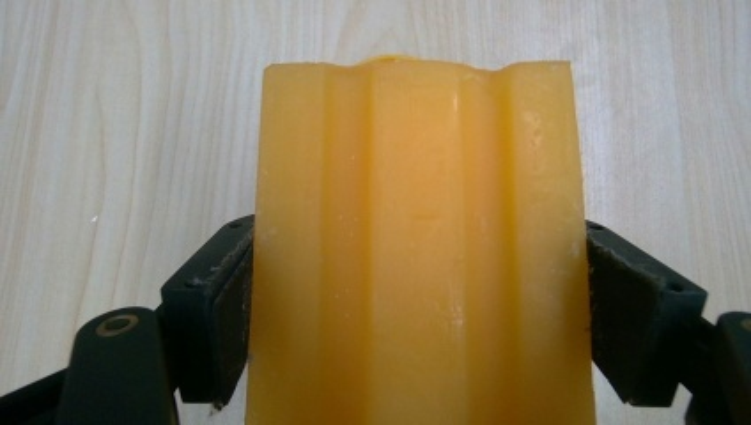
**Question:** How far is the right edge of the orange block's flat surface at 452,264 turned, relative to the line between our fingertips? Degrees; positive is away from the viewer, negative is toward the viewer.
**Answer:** 3

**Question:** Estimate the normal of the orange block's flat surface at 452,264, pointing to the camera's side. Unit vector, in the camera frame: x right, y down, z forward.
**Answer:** [0.05, -0.10, -0.99]

